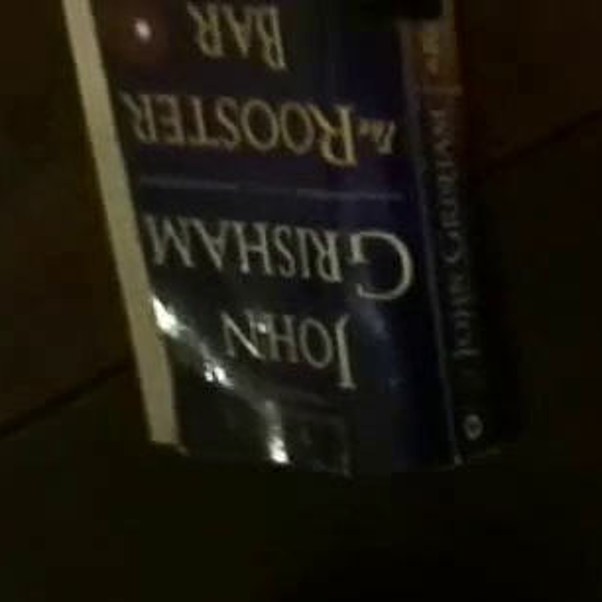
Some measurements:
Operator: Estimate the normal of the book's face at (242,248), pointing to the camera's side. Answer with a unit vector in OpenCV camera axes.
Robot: (-0.68, 0.14, -0.72)
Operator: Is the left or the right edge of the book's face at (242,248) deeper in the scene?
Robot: The left edge
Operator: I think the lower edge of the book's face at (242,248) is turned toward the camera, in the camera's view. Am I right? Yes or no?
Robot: No
